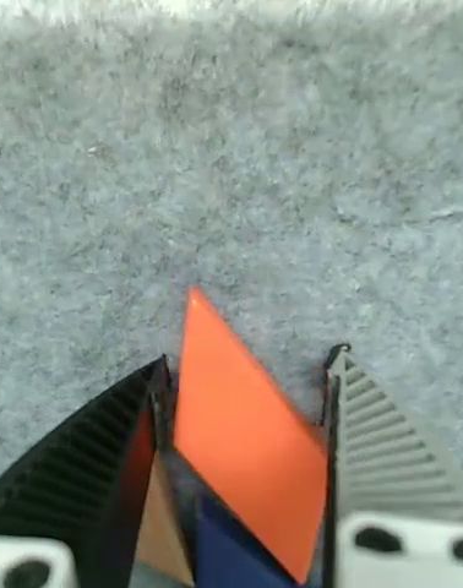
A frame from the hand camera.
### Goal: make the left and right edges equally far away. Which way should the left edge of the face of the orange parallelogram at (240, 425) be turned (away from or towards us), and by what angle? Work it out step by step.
Normal (right, down, forward): [-0.01, 0.26, -0.97]
Result: 0 degrees.

